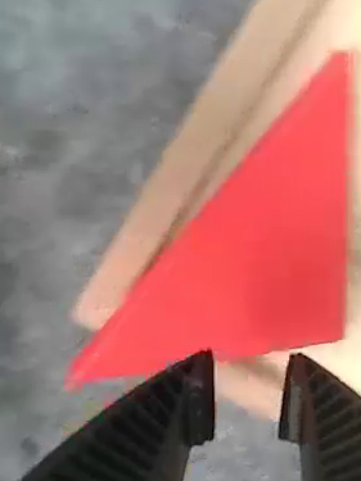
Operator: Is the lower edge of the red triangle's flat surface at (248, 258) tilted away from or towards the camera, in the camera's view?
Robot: Away.
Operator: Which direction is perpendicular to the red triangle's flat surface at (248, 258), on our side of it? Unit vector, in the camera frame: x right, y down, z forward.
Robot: (-0.08, 0.37, -0.92)
